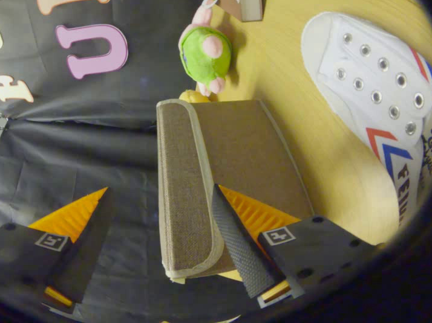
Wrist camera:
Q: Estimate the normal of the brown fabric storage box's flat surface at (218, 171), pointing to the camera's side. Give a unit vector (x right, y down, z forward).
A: (0.29, -0.49, -0.82)
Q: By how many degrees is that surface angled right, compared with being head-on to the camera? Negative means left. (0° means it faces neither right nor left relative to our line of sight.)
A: 20
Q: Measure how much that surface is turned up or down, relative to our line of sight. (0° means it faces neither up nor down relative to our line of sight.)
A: Up by 28°
